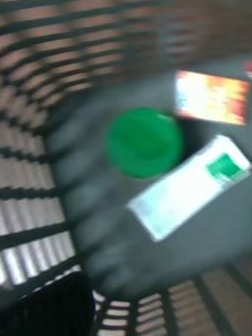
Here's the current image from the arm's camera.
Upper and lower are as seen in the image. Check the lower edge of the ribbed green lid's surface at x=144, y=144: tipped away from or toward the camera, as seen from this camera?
Toward the camera.

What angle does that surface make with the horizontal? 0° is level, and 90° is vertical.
1 deg.

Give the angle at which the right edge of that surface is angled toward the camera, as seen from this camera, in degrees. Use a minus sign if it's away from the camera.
1

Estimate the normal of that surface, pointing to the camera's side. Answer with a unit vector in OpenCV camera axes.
(-0.06, -0.09, -0.99)

